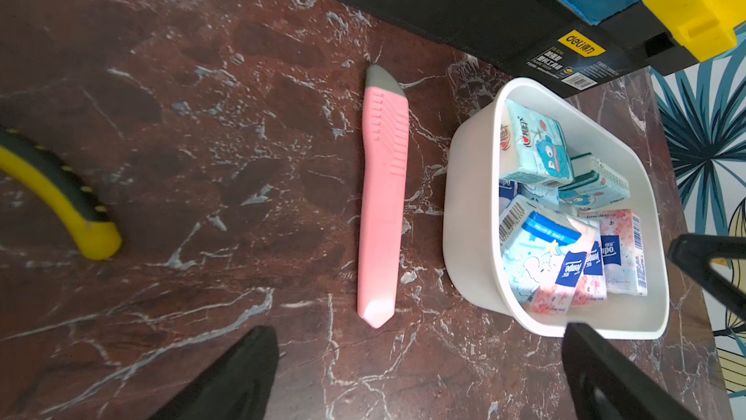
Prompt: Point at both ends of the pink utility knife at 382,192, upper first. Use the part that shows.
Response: 389,66 and 375,328

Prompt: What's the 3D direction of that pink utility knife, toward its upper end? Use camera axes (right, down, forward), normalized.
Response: (0.05, -0.99, 0.09)

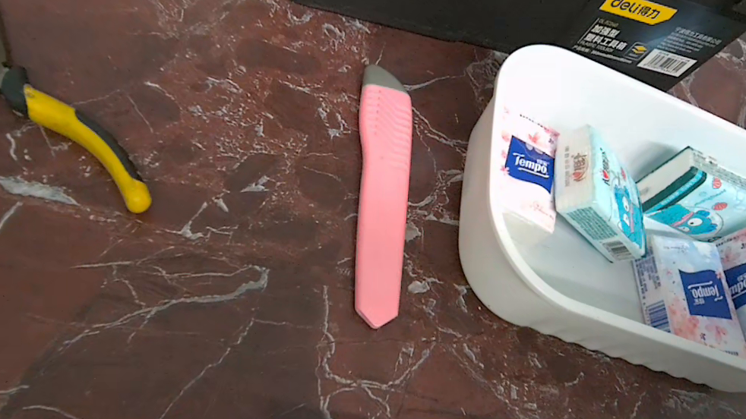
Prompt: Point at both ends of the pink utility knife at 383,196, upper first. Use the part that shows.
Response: 391,66 and 375,328

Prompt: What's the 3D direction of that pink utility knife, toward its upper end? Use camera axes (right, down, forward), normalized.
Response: (0.07, -0.91, 0.40)

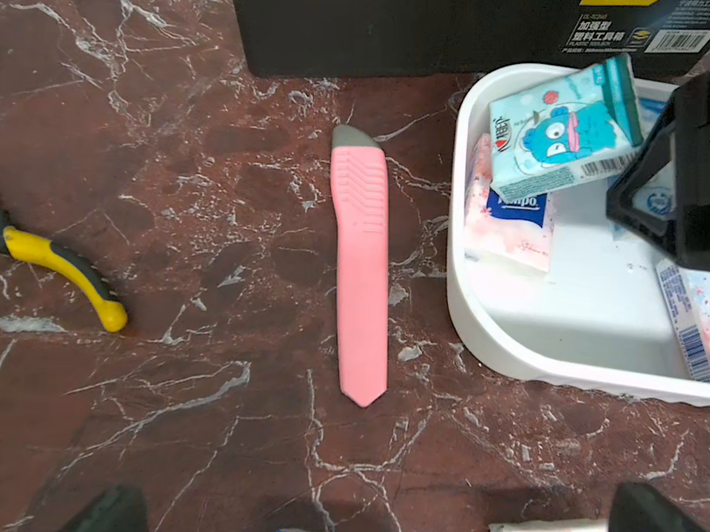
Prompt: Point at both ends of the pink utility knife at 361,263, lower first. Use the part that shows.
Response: 366,406 and 357,124

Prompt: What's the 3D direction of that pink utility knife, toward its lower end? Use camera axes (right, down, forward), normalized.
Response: (0.03, 0.95, -0.32)

